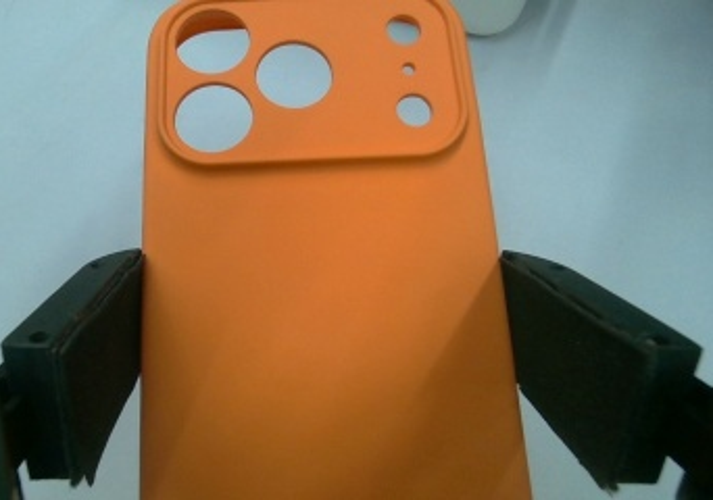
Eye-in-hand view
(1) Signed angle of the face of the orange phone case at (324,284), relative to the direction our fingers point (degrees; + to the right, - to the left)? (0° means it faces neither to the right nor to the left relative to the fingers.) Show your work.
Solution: Normal (right, down, forward): (0.17, -0.19, -0.97)
Fingers: (-0.17, -0.32, 0.93)
Result: -1
